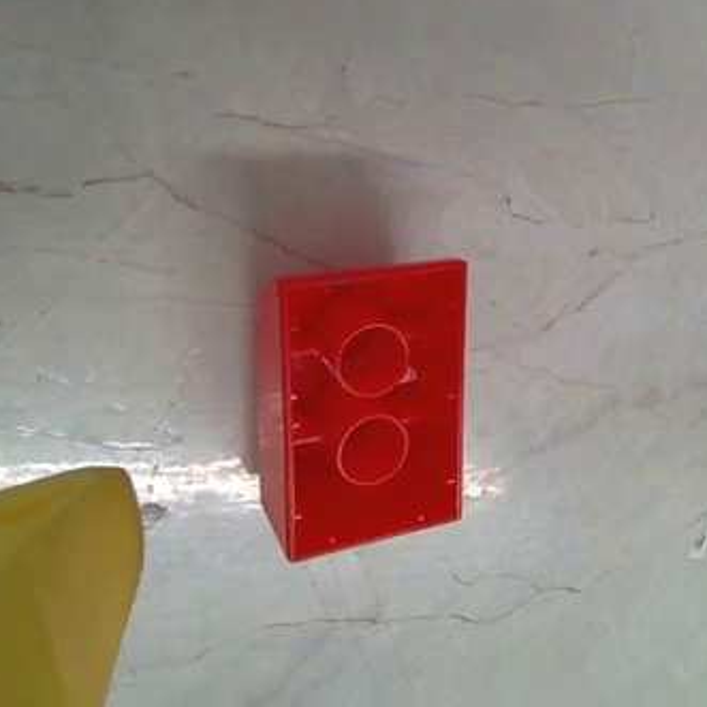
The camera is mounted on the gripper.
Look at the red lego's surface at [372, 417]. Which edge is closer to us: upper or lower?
Upper
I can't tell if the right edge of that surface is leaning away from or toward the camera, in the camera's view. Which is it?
Away
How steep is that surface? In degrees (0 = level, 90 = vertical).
3 degrees
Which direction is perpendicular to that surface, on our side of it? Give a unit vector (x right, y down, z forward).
x=0.39, y=0.32, z=-0.86
